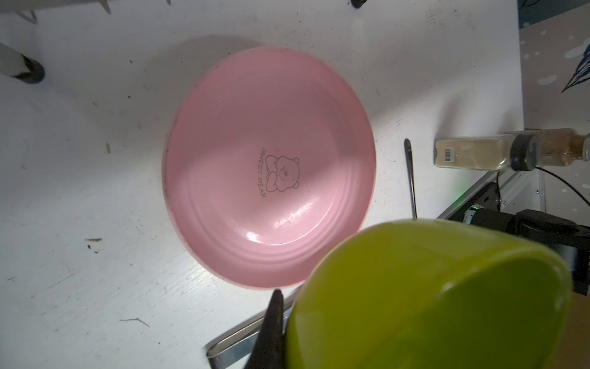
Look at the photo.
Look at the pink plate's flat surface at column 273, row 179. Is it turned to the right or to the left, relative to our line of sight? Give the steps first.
Normal (right, down, forward): [0.44, 0.13, -0.89]
Result: Right
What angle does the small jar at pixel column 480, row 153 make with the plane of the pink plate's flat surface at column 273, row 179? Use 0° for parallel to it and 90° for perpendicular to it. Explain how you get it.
Ends: left column 434, row 155; right column 539, row 151
Axis, right to left (right, down, forward): [-0.51, -0.08, 0.86]
Other normal: [0.44, 0.13, -0.89]
Result: 85°
